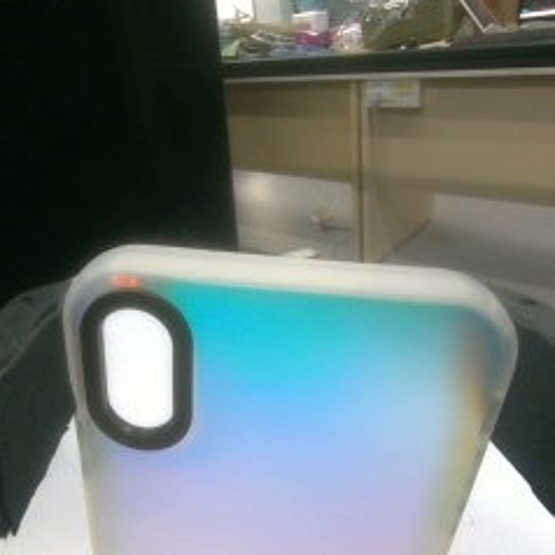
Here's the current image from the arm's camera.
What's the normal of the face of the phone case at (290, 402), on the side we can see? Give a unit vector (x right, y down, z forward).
x=0.03, y=0.37, z=-0.93

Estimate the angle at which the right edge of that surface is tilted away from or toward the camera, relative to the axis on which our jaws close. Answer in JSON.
{"direction": "toward", "degrees": 4}

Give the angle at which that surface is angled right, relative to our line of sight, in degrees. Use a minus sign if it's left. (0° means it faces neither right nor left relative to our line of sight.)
3

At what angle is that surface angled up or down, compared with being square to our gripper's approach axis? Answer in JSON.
{"direction": "down", "degrees": 4}

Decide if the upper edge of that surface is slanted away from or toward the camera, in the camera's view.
Toward

